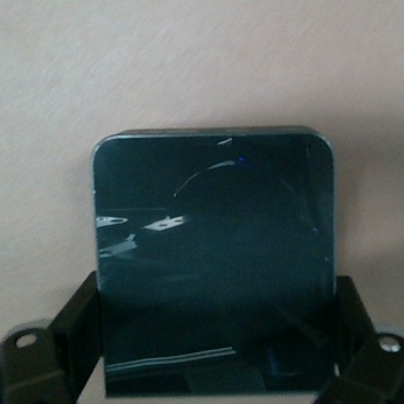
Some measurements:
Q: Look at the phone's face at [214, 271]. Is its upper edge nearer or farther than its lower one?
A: Nearer.
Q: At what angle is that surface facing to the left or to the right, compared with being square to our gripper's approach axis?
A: 0 degrees.
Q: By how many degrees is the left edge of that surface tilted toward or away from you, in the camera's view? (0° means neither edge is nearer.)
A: Away by 4 degrees.
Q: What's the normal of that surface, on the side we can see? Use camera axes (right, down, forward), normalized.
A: [-0.10, 0.18, -0.98]
